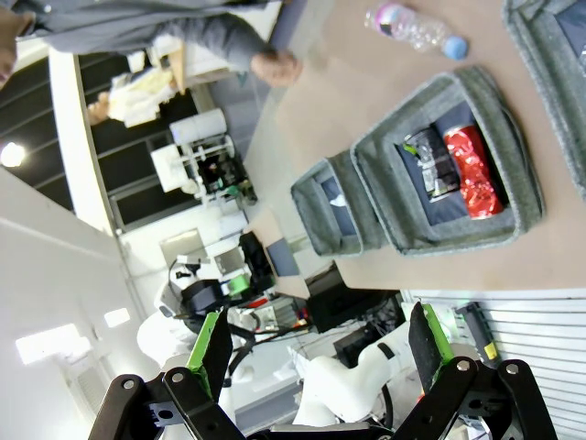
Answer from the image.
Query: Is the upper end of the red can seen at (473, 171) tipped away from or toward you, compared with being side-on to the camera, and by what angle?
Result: toward by 6 deg
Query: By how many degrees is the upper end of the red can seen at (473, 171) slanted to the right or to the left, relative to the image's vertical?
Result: left by 14 deg
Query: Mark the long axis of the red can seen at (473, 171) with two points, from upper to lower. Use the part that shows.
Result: (460, 125) and (484, 218)
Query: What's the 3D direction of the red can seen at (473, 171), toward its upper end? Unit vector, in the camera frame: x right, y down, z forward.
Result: (-0.30, -0.95, -0.09)
